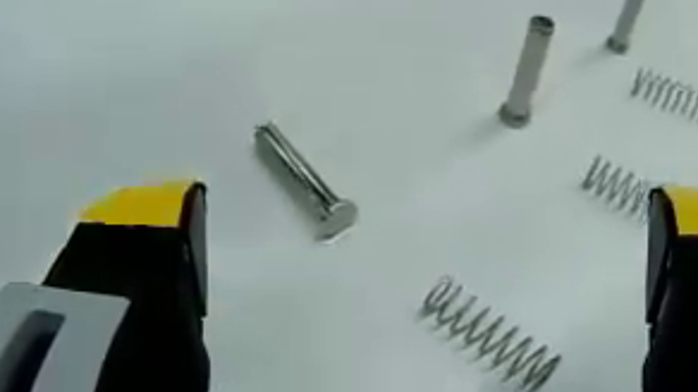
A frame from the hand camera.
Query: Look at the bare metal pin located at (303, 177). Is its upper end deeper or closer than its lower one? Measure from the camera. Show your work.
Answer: Ends: upper (260, 125); lower (348, 227)
Axis, lower to upper (right, down, forward): x=-0.59, y=-0.65, z=0.48
Result: deeper
